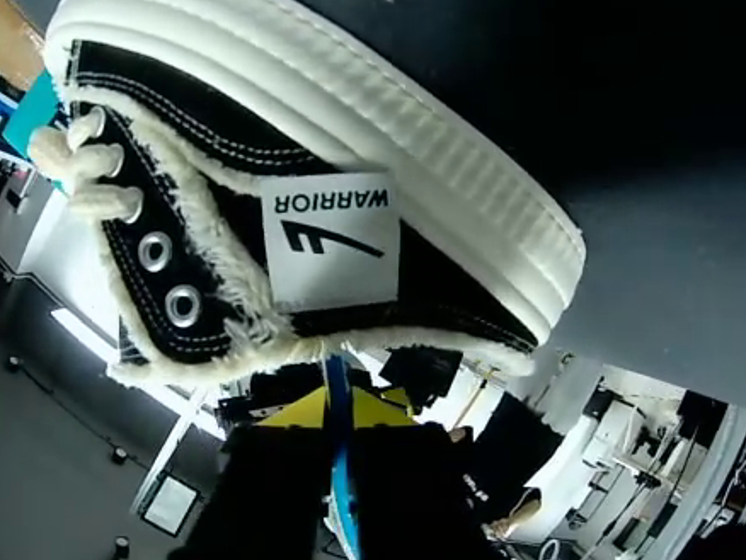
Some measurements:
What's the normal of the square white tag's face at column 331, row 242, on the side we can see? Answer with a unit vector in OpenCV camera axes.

[0.18, 0.24, -0.95]

